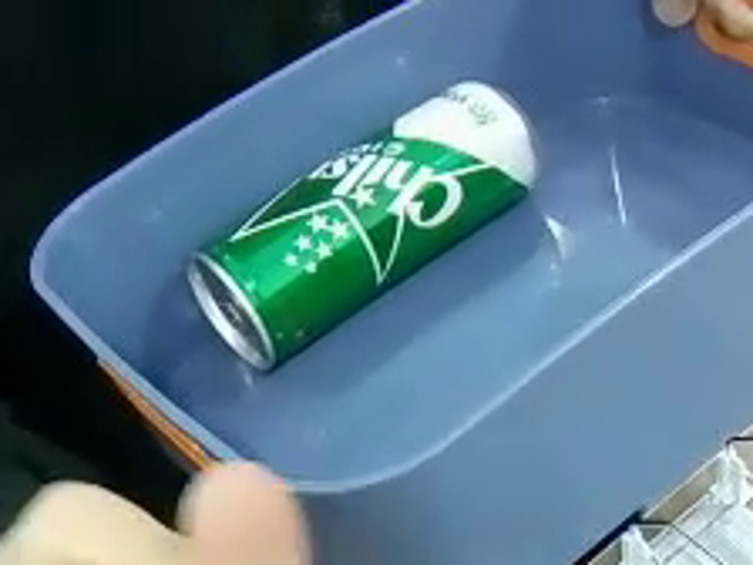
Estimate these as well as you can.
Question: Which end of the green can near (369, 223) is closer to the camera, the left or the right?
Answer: the left end

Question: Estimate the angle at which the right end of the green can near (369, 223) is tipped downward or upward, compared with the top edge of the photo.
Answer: upward by 34 degrees

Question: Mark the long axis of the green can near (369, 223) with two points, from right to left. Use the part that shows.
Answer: (526, 123) and (216, 330)

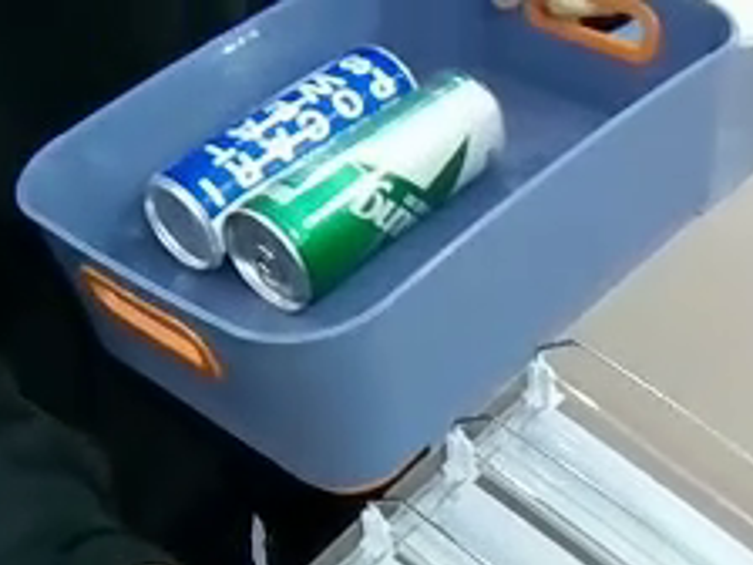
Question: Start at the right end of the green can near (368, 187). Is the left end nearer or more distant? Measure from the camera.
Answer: nearer

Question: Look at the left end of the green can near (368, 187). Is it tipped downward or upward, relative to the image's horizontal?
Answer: downward

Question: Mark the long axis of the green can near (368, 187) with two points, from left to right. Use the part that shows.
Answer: (245, 280) and (495, 99)

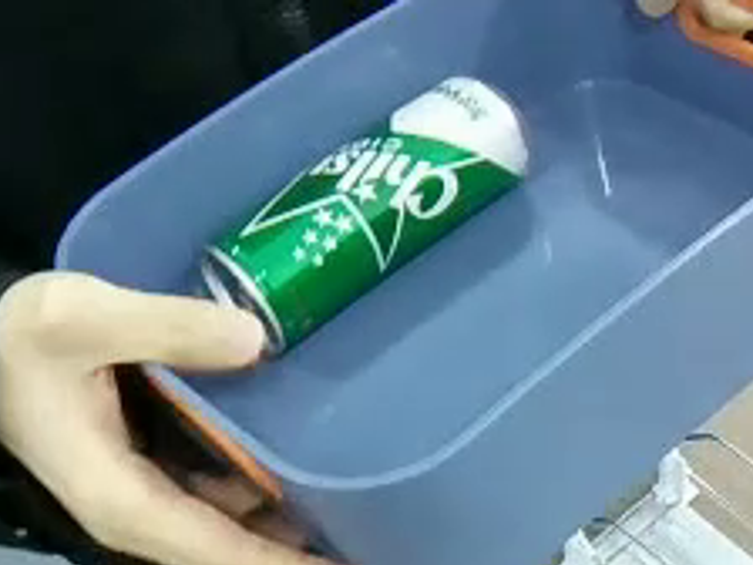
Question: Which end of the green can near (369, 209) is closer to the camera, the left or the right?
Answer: the left end

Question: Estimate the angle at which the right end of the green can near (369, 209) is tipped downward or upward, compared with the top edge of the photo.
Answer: upward by 37 degrees

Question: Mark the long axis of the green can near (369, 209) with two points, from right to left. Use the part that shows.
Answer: (512, 106) and (232, 317)

